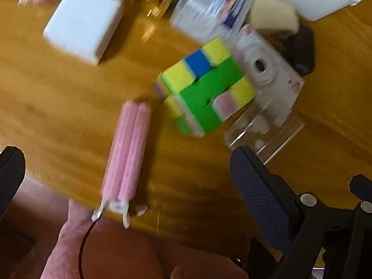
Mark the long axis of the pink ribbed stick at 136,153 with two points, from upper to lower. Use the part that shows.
146,103 and 124,201
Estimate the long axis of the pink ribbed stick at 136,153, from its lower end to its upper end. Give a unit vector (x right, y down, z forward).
(0.18, -0.98, 0.03)
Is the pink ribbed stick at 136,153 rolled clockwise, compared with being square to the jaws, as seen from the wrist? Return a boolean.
true
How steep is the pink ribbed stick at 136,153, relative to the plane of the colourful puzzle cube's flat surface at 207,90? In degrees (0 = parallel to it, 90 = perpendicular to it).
1 degree
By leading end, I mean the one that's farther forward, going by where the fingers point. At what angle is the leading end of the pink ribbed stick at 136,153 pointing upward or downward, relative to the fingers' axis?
upward by 62 degrees
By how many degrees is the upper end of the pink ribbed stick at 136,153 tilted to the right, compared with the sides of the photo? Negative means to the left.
13
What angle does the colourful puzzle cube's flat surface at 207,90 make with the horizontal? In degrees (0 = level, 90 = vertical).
2 degrees
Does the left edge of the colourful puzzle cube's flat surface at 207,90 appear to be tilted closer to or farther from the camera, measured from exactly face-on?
closer to the camera
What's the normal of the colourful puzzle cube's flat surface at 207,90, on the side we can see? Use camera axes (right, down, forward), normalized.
(0.24, 0.04, -0.97)
